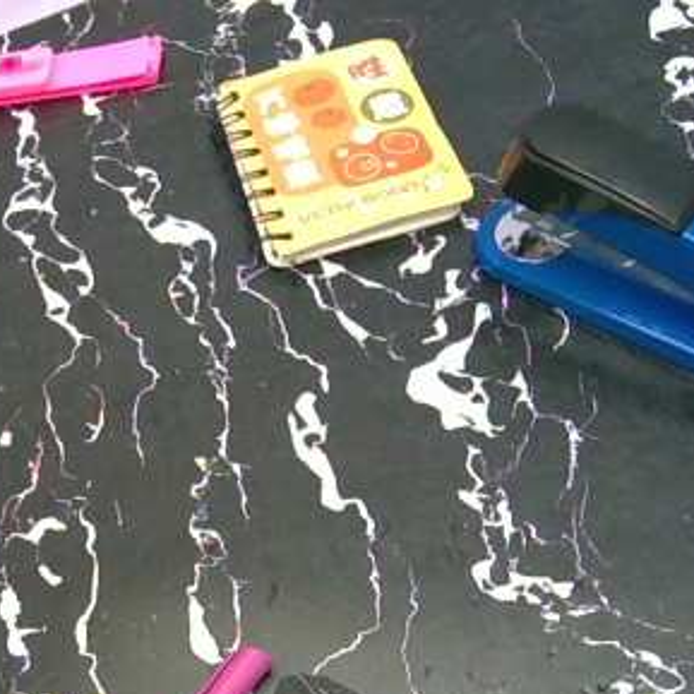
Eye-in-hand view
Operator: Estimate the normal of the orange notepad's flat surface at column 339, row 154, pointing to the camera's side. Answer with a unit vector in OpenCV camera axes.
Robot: (0.01, -0.59, -0.81)
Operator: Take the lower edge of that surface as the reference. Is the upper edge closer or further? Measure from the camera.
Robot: further
